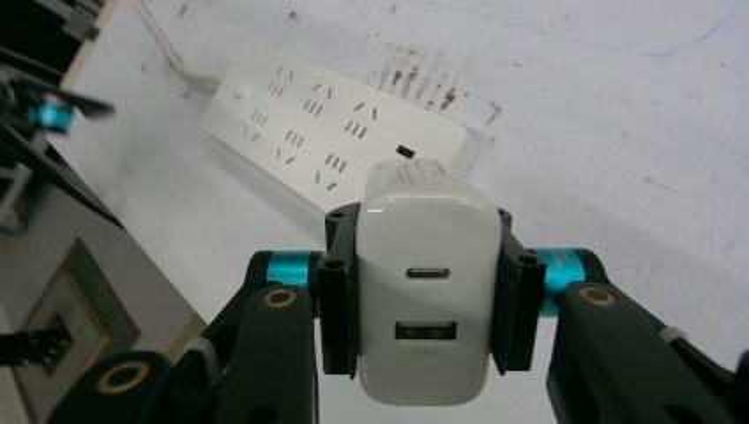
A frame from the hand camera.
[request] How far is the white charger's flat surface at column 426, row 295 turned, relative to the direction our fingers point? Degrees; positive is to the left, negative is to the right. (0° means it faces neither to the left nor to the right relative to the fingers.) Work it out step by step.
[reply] Normal (right, down, forward): [-0.01, 0.26, -0.97]
Fingers: [-0.01, -0.31, 0.95]
Result: 1
